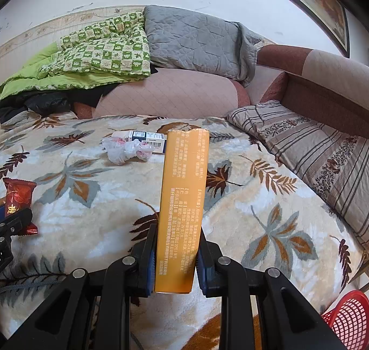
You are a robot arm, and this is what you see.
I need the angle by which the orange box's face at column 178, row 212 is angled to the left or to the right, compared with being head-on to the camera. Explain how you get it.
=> Normal (right, down, forward): [0.09, -0.08, -0.99]
Result: right by 3 degrees
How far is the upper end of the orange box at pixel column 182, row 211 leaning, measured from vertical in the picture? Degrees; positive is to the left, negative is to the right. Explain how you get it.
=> Ends: upper column 188, row 127; lower column 173, row 294
Result: -5
